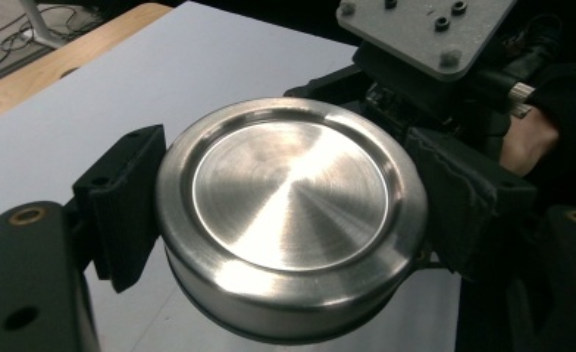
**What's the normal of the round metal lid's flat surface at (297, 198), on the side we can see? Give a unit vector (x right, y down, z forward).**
(0.06, -0.61, -0.79)

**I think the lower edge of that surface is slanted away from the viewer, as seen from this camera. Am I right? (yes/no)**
no

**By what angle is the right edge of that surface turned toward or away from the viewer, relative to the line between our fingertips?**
0 degrees

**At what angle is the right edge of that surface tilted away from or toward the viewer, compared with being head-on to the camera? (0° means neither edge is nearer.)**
away by 6 degrees

